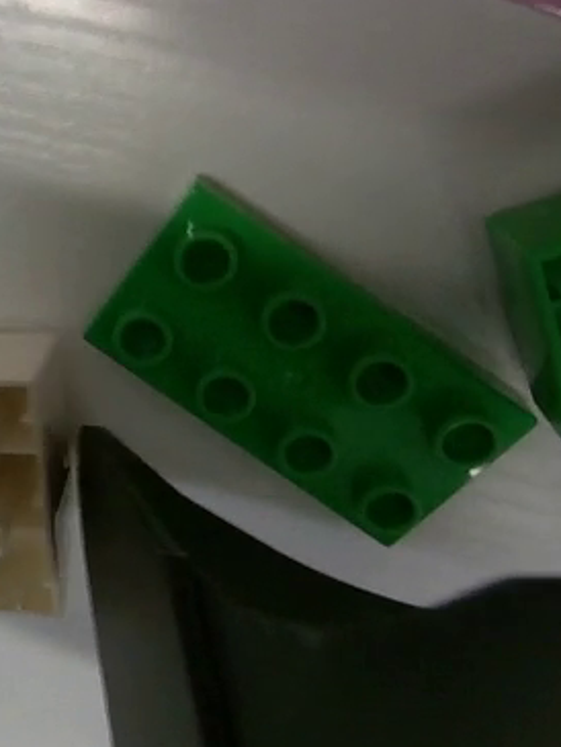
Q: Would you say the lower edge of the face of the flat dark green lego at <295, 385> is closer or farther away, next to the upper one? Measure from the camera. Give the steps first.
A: Normal (right, down, forward): x=0.06, y=0.34, z=-0.94
Result: Farther away
